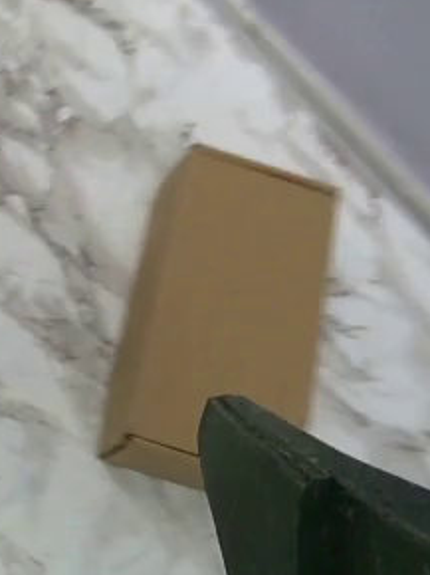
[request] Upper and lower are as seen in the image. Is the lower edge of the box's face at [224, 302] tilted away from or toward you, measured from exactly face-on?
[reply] Toward me.
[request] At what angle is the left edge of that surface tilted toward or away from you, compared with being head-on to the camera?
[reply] Toward me by 23°.
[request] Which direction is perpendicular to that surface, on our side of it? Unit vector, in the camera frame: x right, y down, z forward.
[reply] (0.36, -0.38, -0.85)
